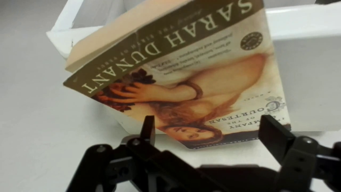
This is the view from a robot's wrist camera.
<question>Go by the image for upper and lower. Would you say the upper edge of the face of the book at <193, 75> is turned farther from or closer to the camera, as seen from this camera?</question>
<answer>Closer</answer>
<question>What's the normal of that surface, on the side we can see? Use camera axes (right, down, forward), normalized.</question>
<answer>(0.01, 0.82, -0.58)</answer>
